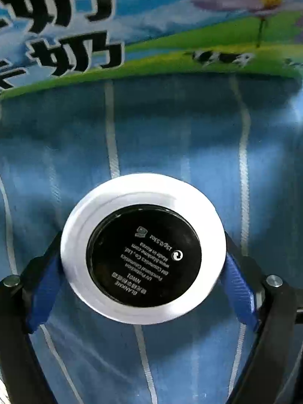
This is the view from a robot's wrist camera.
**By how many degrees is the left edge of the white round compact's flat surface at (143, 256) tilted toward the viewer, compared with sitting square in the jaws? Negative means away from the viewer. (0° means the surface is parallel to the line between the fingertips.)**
-3

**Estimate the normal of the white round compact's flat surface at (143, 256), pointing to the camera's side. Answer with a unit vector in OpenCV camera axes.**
x=0.01, y=0.06, z=-1.00

